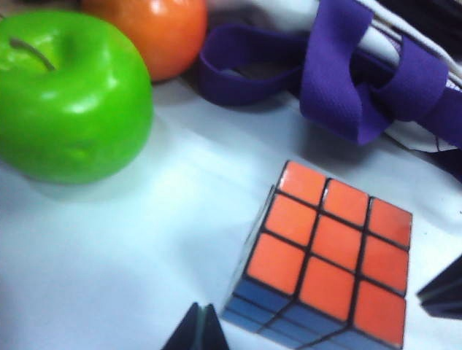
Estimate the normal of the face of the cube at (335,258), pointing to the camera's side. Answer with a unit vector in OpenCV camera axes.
(0.15, -0.54, -0.83)
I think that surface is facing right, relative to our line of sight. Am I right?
yes
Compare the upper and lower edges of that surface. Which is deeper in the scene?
upper
